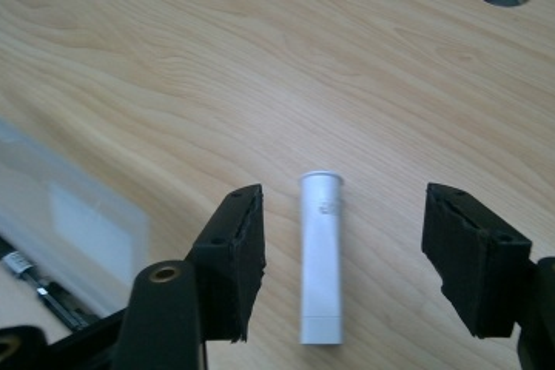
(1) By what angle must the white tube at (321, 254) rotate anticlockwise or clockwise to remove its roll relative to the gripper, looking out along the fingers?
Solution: turn it 1 degree anticlockwise
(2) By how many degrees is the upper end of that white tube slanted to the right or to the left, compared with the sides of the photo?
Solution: 1 degree right
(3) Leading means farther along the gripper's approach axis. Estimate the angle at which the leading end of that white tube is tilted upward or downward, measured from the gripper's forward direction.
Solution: 49 degrees up
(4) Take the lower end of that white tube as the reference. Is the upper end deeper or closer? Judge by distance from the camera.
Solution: deeper
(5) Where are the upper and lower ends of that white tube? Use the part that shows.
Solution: (322, 171) and (320, 344)
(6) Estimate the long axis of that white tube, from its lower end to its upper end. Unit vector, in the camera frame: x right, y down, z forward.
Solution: [0.06, -0.91, 0.40]
